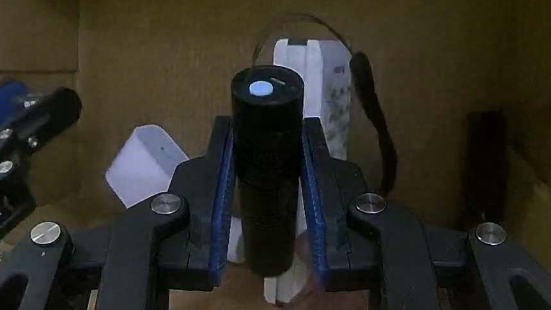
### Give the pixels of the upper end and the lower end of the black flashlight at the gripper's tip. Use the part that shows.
x=266, y=65 and x=272, y=278

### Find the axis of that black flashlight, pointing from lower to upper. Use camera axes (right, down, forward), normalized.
[-0.01, -0.73, -0.68]

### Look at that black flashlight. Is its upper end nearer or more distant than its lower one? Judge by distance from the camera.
nearer

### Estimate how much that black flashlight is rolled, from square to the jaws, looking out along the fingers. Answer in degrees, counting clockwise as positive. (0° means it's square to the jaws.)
-1

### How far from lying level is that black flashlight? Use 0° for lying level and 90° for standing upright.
46°

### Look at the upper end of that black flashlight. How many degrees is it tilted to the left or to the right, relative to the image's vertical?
2° left

